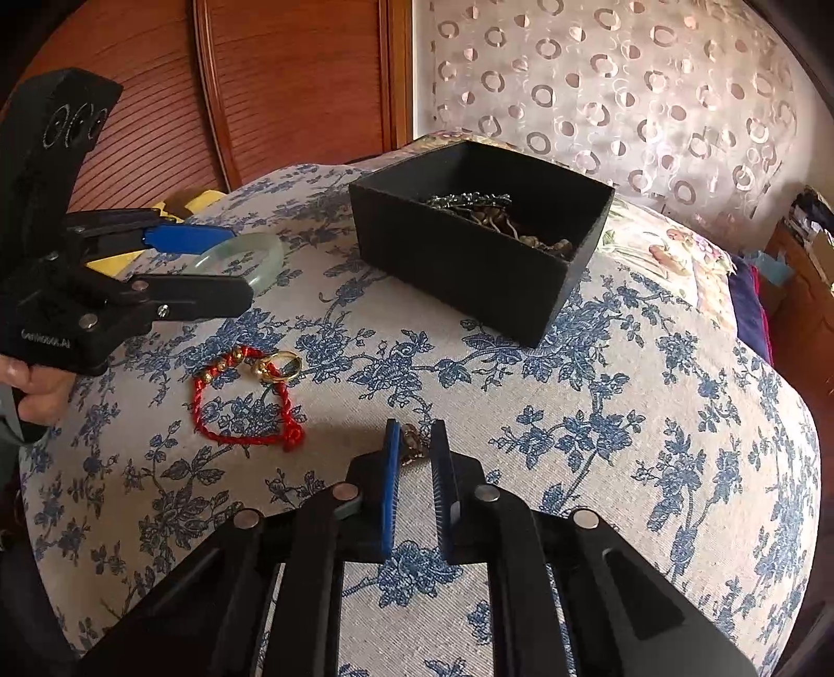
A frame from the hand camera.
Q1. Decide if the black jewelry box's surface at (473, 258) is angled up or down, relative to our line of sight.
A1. down

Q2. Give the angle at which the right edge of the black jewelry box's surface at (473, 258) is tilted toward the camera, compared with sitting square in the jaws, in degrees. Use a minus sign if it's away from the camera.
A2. 39

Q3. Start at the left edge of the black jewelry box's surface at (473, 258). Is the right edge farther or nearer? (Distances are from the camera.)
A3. nearer

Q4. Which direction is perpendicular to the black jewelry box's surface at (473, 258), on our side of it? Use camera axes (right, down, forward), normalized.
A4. [-0.62, 0.61, -0.49]

